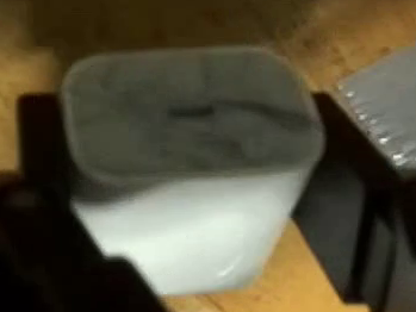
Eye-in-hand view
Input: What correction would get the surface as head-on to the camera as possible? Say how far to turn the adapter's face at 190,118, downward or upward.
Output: turn it 35 deg downward
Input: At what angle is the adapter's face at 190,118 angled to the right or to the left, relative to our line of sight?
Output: 8 deg to the right
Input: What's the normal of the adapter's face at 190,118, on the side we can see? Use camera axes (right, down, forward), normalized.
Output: x=0.13, y=-0.53, z=-0.84
